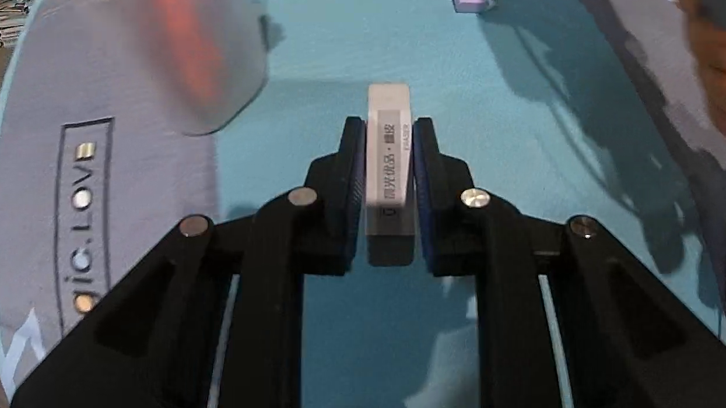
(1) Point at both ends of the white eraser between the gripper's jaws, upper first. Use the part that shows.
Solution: (388, 83) and (391, 265)
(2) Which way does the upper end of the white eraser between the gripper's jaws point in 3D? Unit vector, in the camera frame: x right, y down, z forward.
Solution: (0.01, -0.99, 0.16)
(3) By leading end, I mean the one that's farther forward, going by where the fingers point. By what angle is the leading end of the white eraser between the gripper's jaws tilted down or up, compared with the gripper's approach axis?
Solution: 39° up
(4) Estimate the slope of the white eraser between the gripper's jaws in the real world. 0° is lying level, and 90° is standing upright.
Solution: 3°
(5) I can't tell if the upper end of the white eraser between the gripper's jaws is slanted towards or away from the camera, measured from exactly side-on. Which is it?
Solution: away from the camera
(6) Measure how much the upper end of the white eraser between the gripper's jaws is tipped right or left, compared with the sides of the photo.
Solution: 1° left
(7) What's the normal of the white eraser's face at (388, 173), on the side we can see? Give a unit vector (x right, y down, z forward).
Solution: (-0.02, -0.15, -0.99)
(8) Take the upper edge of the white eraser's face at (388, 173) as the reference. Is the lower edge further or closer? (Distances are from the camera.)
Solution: closer
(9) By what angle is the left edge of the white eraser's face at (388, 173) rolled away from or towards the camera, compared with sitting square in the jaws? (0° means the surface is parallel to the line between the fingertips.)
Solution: 2° towards the camera
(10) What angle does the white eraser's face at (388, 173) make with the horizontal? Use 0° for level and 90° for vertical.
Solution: 5°
